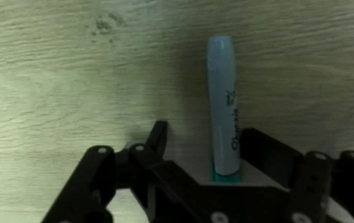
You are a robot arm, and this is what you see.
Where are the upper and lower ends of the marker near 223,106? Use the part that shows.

220,35 and 226,176

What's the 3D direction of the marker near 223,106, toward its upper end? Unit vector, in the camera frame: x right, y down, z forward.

[-0.11, -0.93, -0.35]

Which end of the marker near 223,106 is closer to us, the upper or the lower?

upper

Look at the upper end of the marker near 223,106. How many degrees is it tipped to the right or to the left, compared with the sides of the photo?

3° left

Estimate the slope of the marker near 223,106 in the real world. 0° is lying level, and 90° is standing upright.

4°

